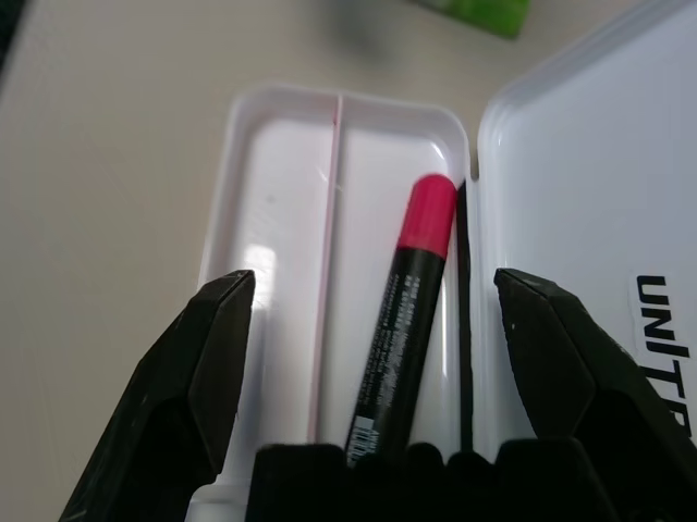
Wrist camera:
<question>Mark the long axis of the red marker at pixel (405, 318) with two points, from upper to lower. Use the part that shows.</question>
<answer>(437, 174) and (370, 471)</answer>
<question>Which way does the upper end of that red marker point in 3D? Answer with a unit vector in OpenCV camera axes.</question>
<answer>(0.26, -0.90, 0.36)</answer>
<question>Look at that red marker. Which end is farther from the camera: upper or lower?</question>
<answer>The upper end.</answer>
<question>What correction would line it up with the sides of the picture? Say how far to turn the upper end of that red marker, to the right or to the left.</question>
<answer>Turn it 13 degrees to the left.</answer>
